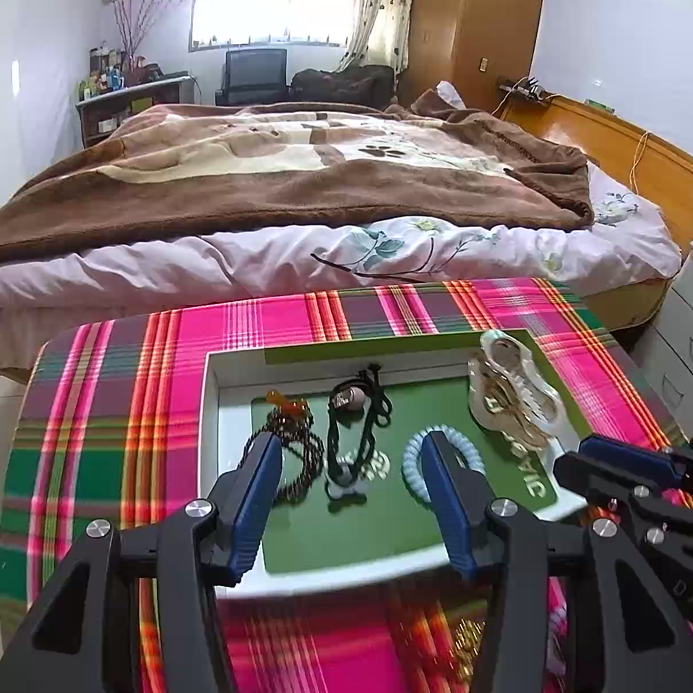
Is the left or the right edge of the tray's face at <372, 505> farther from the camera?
Right
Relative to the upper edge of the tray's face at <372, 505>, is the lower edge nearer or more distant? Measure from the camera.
Nearer
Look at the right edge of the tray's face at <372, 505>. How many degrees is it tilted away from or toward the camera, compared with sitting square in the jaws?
6° away
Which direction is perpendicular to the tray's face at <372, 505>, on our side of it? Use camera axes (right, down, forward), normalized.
(0.10, -0.69, -0.72)
